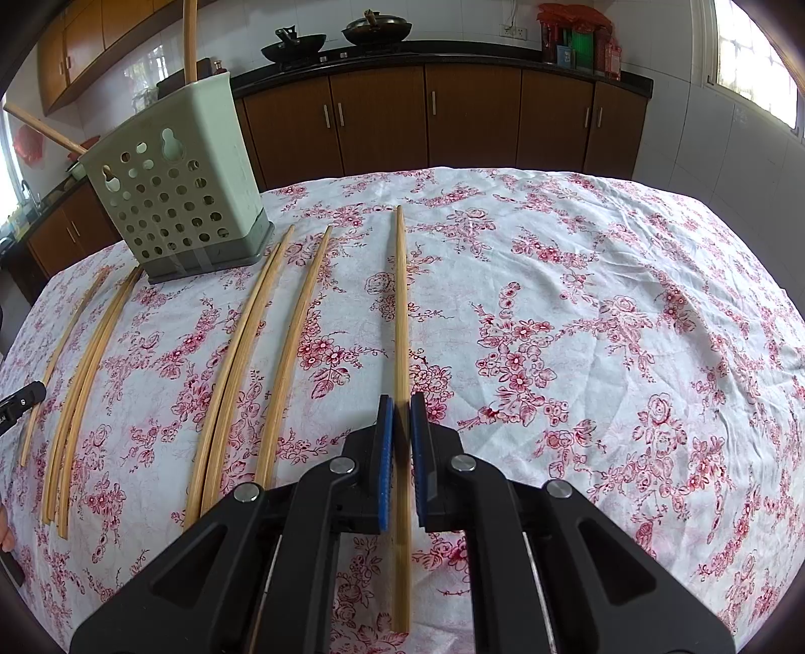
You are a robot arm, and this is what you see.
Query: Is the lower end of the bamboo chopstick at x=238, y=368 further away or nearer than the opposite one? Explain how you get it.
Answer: Ends: lower x=207, y=516; upper x=292, y=225
Axis, upper to lower (right, down, forward): x=0.03, y=0.76, z=-0.65
Result: nearer
